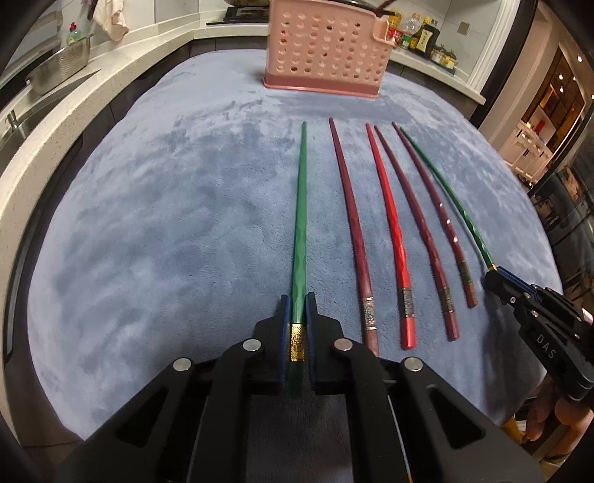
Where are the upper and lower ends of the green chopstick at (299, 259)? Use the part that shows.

(303, 121) and (295, 397)

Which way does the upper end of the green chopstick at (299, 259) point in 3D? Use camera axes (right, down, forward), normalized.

[0.03, -0.84, 0.54]

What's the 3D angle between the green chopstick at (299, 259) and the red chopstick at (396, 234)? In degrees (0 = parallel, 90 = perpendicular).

3°

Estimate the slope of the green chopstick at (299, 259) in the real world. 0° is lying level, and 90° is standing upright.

3°

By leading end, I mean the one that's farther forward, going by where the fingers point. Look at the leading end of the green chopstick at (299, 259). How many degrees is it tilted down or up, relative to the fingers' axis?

up by 42°

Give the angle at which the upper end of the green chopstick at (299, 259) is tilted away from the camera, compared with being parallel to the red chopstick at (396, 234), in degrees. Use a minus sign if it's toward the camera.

2

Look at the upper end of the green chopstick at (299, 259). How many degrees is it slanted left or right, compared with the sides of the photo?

right by 2°

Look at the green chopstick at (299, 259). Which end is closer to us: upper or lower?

the lower end

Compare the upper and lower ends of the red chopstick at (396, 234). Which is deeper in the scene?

the upper end

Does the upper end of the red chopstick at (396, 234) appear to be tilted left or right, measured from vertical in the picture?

left

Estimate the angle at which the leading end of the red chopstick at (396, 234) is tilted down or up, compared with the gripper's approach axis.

up by 44°

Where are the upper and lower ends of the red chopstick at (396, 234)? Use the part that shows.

(366, 123) and (409, 348)

